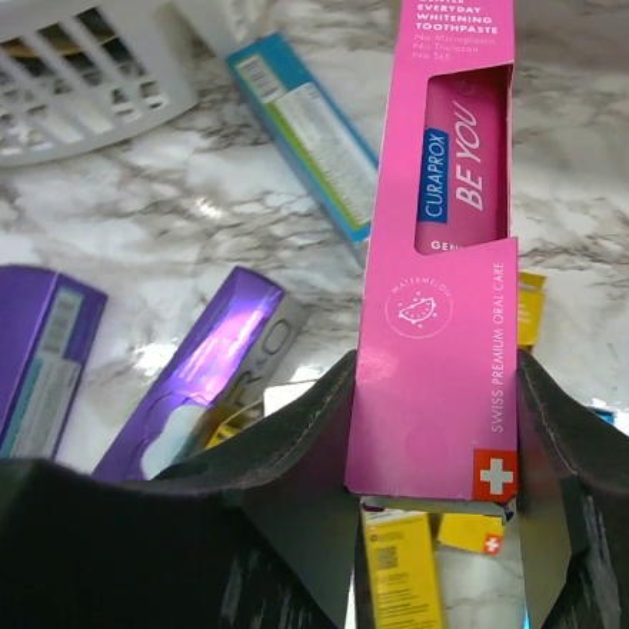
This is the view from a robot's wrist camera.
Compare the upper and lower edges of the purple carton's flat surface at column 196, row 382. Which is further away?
Upper
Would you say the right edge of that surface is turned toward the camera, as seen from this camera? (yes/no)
Yes
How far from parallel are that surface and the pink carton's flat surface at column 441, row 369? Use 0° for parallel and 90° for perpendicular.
5 deg
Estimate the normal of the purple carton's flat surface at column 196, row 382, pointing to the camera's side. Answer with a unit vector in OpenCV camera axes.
[-0.24, -0.27, -0.93]
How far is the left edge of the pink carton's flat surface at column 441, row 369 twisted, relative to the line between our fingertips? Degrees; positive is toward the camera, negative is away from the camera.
0
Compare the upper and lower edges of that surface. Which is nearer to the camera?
Lower
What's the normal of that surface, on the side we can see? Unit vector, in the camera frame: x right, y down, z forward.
[-0.24, -0.35, -0.91]
